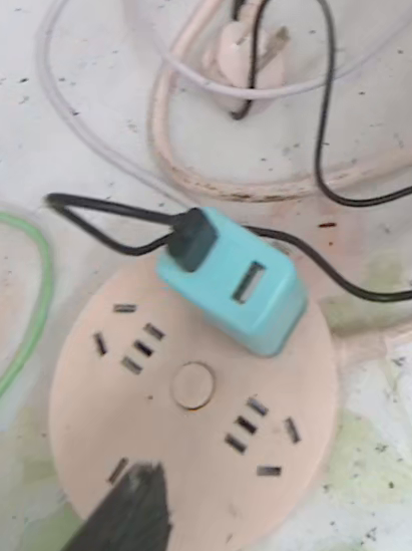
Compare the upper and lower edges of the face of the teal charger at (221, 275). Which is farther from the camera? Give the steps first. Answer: Normal (right, down, forward): [-0.20, -0.25, -0.95]
Result: Upper
